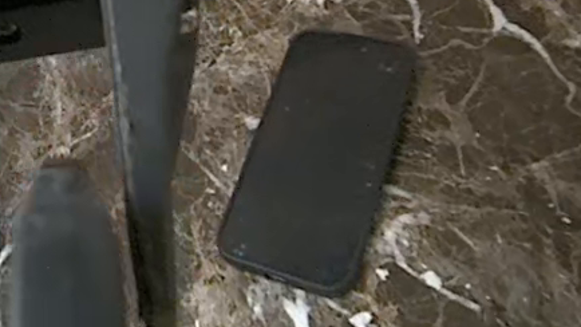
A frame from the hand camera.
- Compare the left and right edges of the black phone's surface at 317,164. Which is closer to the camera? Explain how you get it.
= Normal (right, down, forward): [-0.17, -0.54, -0.82]
Result: the right edge
